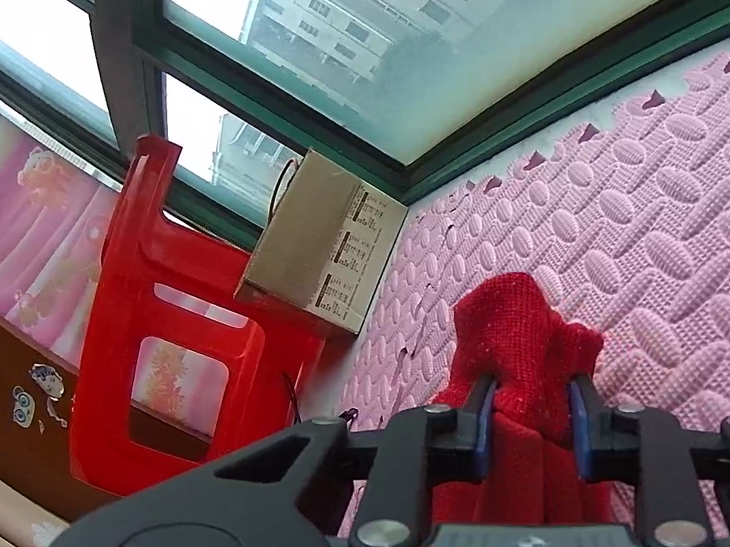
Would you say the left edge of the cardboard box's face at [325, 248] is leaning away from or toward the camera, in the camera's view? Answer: toward
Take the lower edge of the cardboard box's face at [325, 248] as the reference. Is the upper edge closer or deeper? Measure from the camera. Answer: deeper
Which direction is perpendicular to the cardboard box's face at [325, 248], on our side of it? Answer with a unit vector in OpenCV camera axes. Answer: [0.34, -0.16, -0.93]
